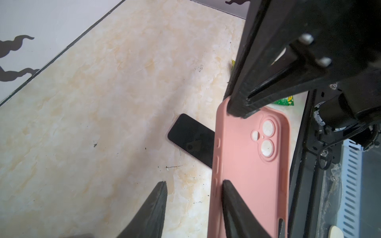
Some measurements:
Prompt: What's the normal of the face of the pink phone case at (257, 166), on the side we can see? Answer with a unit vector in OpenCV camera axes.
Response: x=0.29, y=-0.12, z=-0.95

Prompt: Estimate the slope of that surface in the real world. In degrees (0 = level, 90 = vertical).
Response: 23 degrees.

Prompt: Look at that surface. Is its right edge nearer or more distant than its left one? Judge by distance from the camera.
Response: More distant.

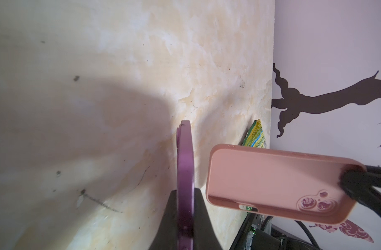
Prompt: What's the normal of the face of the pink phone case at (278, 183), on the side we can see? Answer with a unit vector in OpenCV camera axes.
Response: x=-0.10, y=0.39, z=-0.92

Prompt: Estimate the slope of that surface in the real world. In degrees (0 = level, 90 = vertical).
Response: 57 degrees.

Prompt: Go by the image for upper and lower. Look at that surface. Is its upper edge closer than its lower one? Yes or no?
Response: Yes.

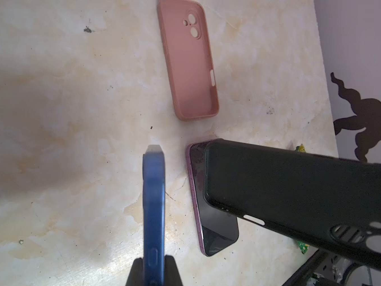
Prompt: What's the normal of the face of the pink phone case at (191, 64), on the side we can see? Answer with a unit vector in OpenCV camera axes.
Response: x=0.63, y=-0.12, z=-0.77

